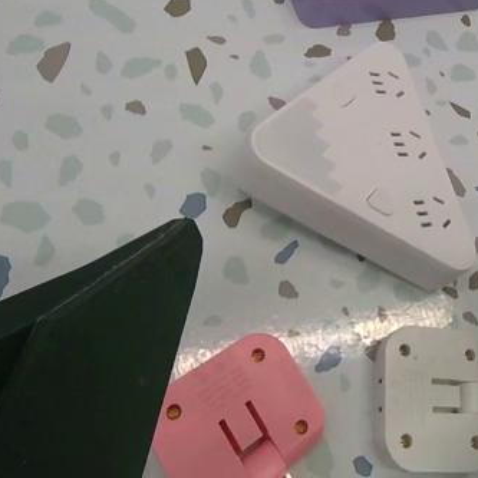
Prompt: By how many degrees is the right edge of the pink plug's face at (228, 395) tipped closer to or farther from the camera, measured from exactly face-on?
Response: farther from the camera by 7°

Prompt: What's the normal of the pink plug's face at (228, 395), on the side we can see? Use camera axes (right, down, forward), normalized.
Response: (0.13, -0.34, -0.93)

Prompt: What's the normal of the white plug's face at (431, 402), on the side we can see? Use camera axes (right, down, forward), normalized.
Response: (0.12, -0.33, -0.94)

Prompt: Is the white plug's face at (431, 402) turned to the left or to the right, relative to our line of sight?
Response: to the right

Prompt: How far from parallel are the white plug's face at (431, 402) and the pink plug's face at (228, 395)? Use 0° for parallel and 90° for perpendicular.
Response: 0°

